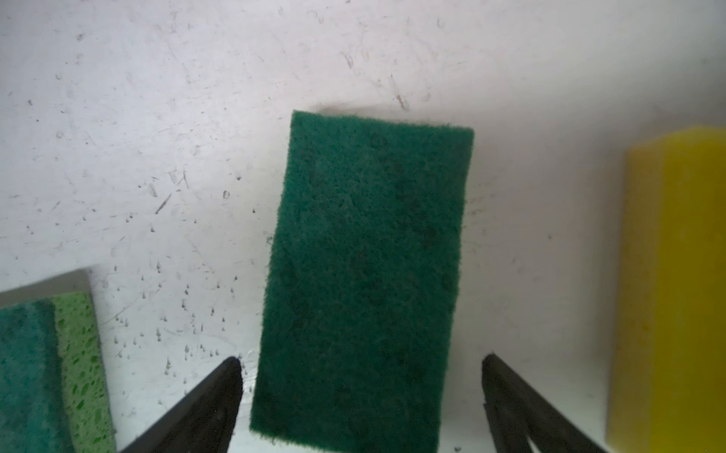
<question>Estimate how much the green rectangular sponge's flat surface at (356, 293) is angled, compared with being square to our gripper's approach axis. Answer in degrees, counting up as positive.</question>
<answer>30</answer>
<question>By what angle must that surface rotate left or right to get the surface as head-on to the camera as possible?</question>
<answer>turn it right by 7°</answer>
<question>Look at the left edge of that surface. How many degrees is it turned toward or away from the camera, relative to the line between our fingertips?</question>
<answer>away from the camera by 6°</answer>
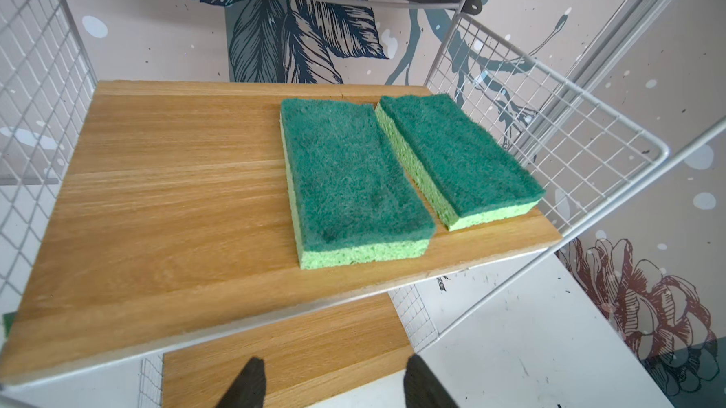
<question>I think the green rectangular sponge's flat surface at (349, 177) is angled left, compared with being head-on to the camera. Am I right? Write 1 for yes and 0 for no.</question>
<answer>0</answer>
